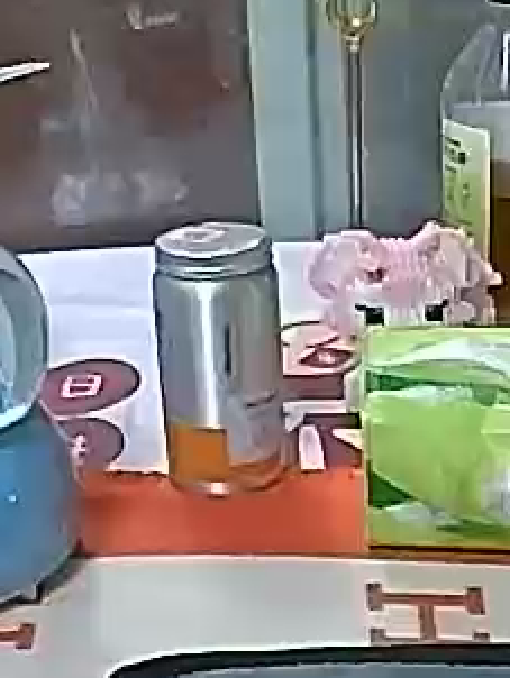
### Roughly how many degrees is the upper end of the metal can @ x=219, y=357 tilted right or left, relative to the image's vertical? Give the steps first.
Ends: upper x=213, y=222; lower x=225, y=492
Result: 3° left

